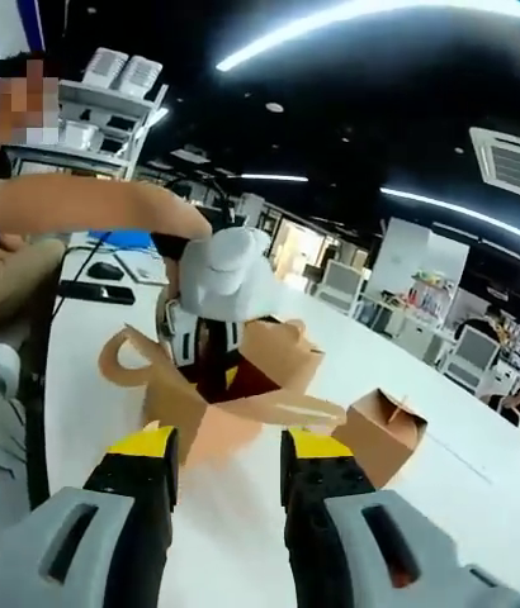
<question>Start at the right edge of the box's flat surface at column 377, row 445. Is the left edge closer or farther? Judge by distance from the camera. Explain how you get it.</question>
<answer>Normal (right, down, forward): (-0.68, -0.07, -0.73)
Result: farther</answer>
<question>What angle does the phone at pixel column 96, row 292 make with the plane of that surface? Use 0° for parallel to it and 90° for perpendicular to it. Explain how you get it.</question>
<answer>Ends: left column 57, row 288; right column 135, row 296
Axis, right to left (right, down, forward): (-0.78, -0.10, -0.62)
Other normal: (-0.68, -0.07, -0.73)
Result: 81°</answer>
